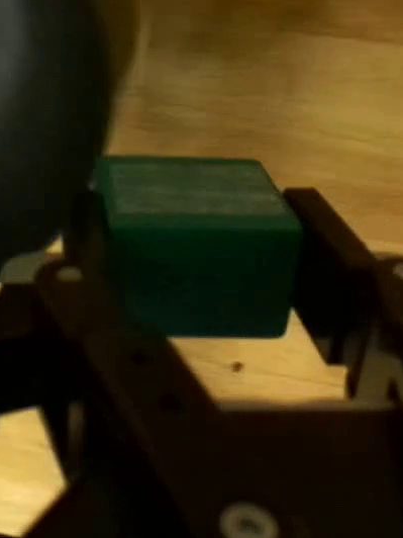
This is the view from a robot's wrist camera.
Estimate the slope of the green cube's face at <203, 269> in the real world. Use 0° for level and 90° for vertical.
11 deg
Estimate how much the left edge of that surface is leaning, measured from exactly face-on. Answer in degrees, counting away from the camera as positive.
-11
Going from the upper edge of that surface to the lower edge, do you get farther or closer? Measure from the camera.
farther
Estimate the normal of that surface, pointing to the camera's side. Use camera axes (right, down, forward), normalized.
x=0.16, y=0.53, z=-0.83
